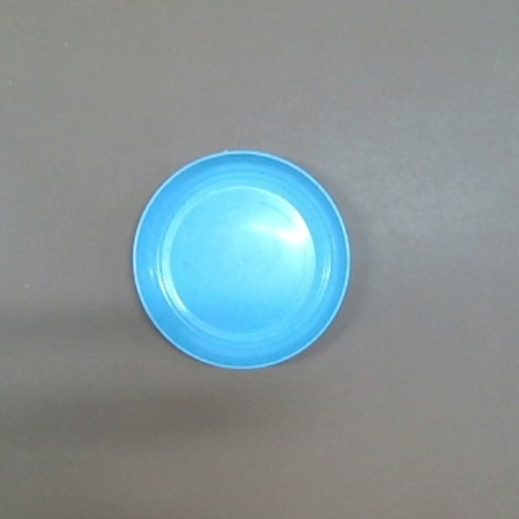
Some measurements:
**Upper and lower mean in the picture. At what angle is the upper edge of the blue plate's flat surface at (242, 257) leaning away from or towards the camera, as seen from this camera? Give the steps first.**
Normal (right, down, forward): (-0.06, 0.02, -1.00)
Result: Towards the camera by 1°.

